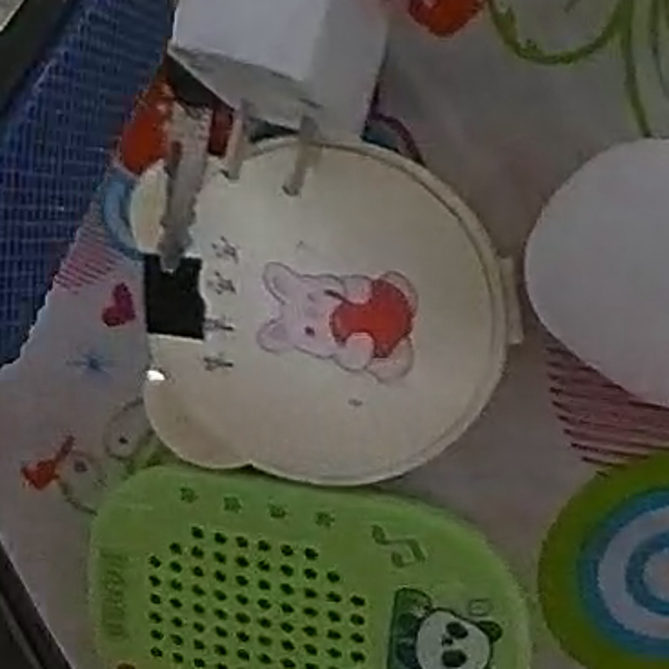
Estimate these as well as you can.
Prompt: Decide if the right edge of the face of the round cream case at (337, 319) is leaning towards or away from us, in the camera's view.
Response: Towards.

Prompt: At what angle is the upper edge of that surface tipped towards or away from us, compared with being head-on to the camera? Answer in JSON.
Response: {"direction": "towards", "degrees": 4}

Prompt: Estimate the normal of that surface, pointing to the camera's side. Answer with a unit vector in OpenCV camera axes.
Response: x=-0.27, y=0.07, z=-0.96

